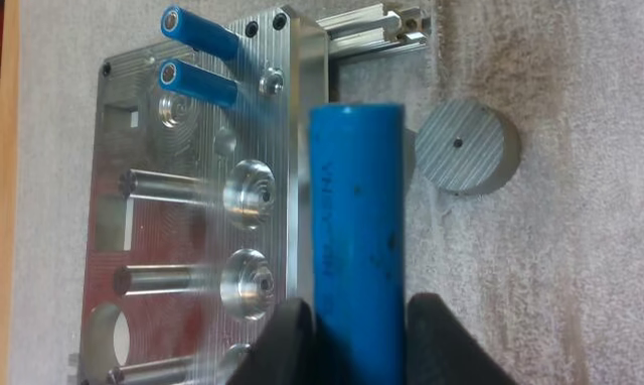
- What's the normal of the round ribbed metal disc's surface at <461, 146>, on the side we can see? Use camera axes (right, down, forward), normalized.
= x=-0.57, y=-0.08, z=-0.82
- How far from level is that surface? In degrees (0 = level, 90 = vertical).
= 1°
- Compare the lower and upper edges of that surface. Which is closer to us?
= lower
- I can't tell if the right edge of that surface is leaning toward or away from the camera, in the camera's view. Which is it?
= toward
